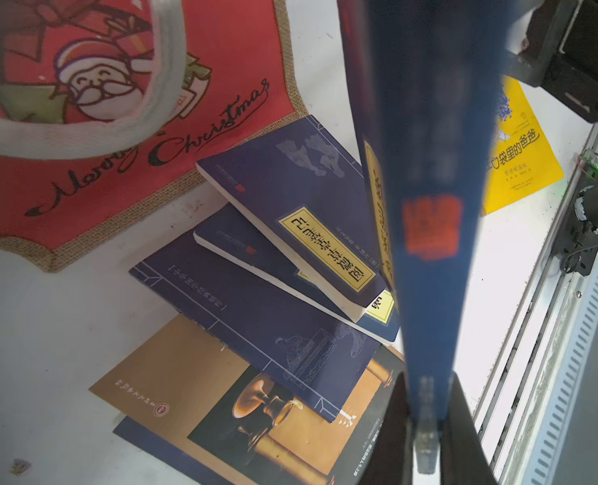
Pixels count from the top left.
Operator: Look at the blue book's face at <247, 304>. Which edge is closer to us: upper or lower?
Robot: lower
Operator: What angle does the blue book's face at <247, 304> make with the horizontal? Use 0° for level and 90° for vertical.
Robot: 6°
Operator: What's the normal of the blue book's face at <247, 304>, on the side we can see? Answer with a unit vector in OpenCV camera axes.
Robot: x=0.05, y=-0.35, z=-0.94
